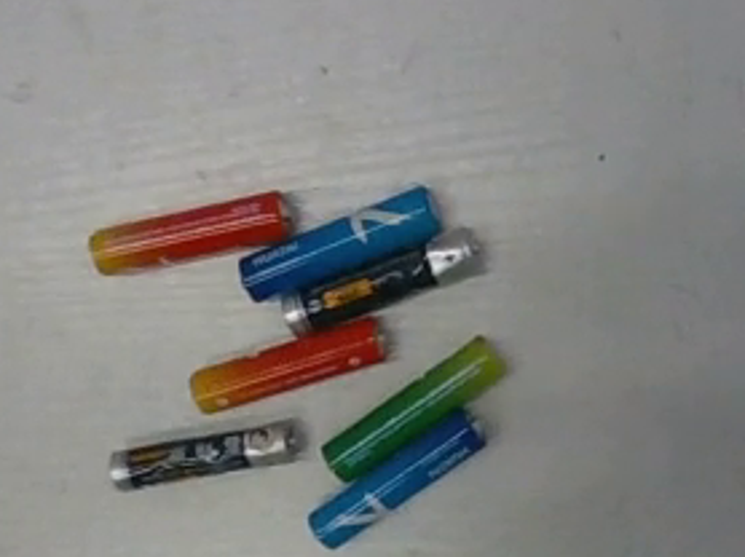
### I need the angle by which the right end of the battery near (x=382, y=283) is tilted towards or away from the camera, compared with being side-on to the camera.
8° towards the camera

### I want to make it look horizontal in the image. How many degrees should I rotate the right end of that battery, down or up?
Turn it 21° down

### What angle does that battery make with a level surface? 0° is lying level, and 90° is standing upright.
1°

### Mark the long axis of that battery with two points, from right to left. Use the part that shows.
(x=480, y=246) and (x=285, y=320)

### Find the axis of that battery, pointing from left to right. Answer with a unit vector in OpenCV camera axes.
x=0.93, y=-0.35, z=-0.15

